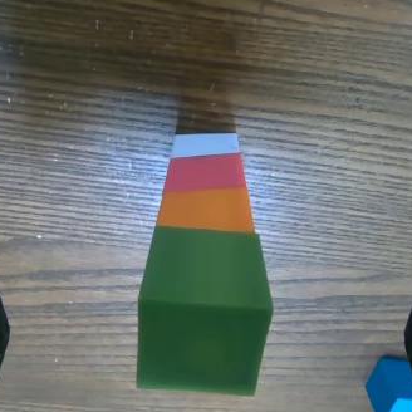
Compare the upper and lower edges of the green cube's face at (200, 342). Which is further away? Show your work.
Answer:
Normal (right, down, forward): [-0.02, 0.38, -0.92]
Result: lower
